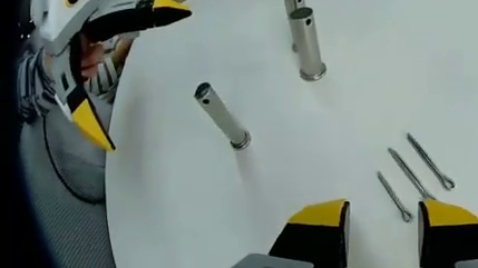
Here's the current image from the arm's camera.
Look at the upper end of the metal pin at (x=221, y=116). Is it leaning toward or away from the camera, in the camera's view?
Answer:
toward the camera
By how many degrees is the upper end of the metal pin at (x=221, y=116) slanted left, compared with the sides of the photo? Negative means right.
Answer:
39
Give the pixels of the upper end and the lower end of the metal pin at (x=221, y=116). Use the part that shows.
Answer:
(x=198, y=86) and (x=247, y=145)
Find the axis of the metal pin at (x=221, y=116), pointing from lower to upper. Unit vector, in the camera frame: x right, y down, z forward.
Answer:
(-0.44, -0.49, -0.75)
